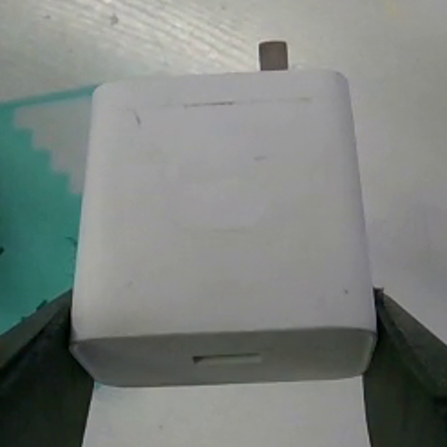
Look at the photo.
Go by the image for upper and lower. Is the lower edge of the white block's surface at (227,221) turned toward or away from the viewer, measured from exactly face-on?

Toward the viewer.

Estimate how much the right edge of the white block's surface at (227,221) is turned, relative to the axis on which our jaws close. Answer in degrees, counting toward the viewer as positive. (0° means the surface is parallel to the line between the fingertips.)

3

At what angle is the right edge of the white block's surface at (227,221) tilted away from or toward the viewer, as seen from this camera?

6 degrees toward the viewer.

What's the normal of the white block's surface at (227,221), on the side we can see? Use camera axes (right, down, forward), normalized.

x=-0.09, y=-0.40, z=-0.91

